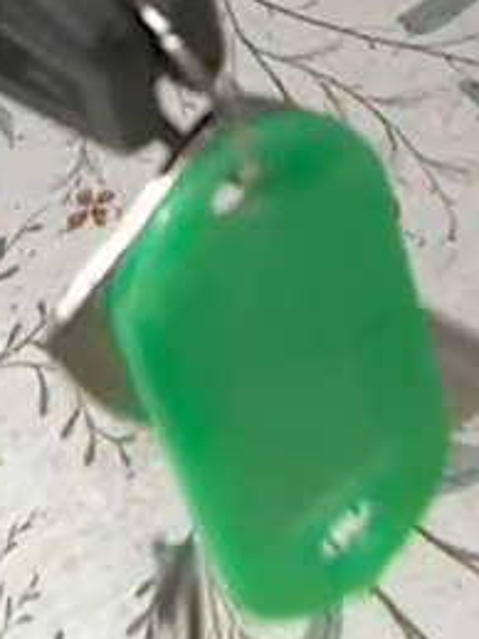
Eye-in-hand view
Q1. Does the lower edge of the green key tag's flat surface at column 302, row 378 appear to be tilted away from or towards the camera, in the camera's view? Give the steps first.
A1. Normal (right, down, forward): [0.44, 0.49, -0.76]
Result: Away

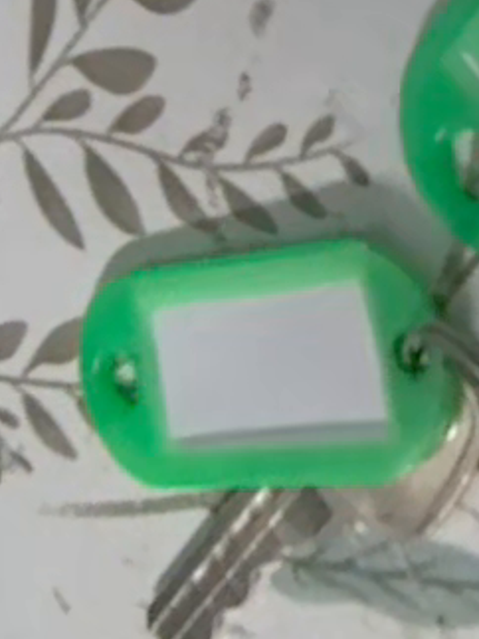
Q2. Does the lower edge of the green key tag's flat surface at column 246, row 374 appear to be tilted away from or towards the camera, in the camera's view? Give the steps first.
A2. Normal (right, down, forward): [-0.65, 0.26, -0.71]
Result: Away

